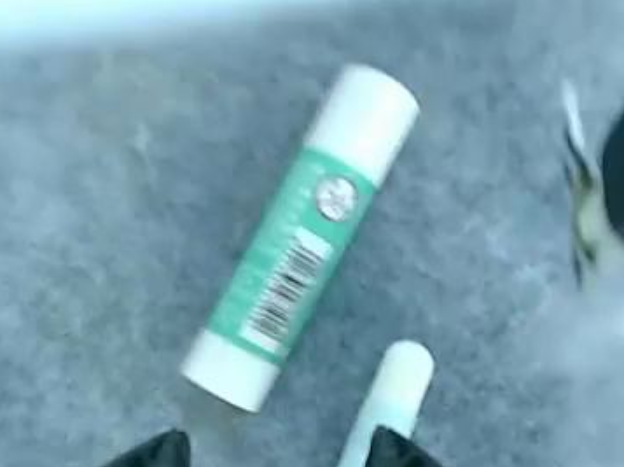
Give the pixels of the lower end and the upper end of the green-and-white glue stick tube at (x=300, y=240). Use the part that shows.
(x=215, y=394) and (x=391, y=78)
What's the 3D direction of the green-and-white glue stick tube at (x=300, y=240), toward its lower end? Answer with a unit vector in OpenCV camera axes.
(-0.48, 0.87, -0.13)
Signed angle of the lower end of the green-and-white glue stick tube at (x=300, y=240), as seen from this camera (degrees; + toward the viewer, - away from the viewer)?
7
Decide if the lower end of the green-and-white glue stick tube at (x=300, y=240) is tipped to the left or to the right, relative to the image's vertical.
to the left
